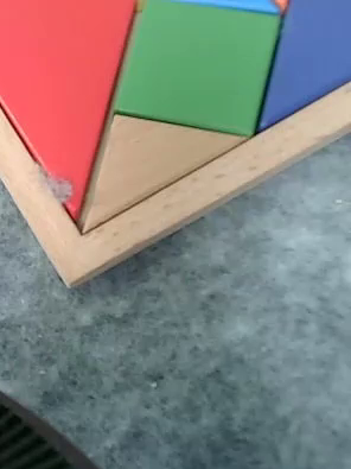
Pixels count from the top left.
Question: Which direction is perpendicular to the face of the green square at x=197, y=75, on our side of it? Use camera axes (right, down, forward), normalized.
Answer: (0.15, -0.29, -0.94)

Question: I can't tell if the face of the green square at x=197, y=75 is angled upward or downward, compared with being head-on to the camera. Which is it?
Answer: up

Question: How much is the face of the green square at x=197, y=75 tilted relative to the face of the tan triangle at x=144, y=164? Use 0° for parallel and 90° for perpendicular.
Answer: 1 degree

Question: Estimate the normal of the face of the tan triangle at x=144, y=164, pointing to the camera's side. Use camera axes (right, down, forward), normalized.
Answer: (0.15, -0.28, -0.95)

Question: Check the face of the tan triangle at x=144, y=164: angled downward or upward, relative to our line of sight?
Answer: up

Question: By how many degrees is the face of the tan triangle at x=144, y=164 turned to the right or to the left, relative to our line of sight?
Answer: right by 5 degrees

